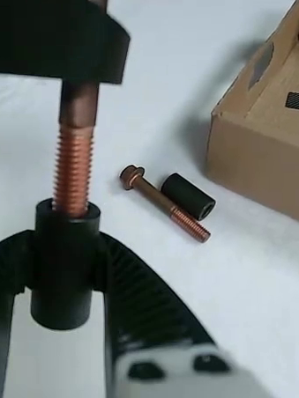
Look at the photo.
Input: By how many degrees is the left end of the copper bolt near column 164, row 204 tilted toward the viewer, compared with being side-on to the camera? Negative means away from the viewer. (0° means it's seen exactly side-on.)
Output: -17
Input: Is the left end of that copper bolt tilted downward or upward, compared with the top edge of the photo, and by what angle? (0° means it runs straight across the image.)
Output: 40° upward
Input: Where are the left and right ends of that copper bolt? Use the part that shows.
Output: column 123, row 170 and column 207, row 240
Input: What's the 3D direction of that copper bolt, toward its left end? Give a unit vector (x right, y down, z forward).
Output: x=-0.72, y=-0.62, z=0.32
